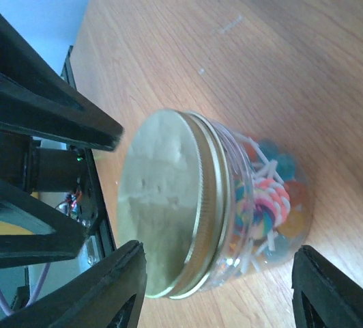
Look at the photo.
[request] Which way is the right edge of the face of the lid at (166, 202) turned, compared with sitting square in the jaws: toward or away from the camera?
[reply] toward
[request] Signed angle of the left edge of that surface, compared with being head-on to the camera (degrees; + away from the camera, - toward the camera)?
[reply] 57
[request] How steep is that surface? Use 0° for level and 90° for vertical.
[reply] 4 degrees
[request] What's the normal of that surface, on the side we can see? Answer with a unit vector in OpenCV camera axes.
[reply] [-0.81, -0.14, -0.57]
